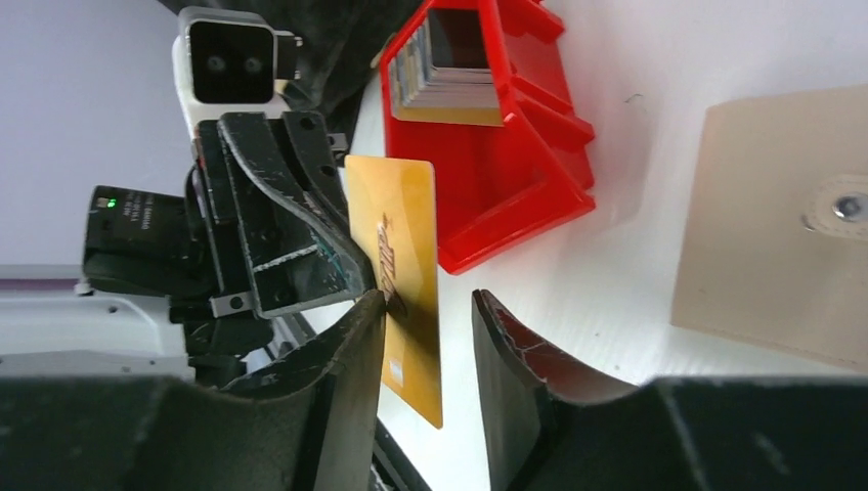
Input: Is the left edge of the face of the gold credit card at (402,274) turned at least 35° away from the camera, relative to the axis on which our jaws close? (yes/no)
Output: yes
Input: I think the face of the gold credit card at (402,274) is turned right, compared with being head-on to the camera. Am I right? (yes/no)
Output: no
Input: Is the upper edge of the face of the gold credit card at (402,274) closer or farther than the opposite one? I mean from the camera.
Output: closer
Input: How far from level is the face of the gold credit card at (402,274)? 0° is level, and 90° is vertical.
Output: 19°
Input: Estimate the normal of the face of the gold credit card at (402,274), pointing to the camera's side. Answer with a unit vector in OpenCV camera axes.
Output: [-0.81, 0.17, -0.57]
